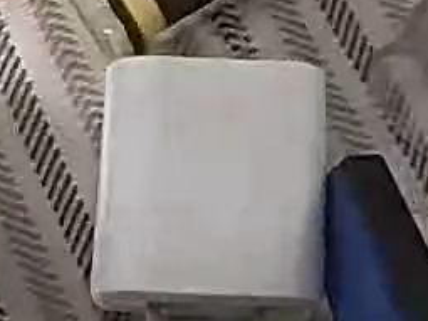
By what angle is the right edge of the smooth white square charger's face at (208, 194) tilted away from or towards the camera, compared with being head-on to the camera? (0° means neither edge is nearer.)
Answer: Towards by 2°.
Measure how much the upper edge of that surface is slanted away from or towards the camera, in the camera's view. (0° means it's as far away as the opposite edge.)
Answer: Away by 6°.
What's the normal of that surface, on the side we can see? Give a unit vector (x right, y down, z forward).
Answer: x=-0.04, y=-0.13, z=-0.99
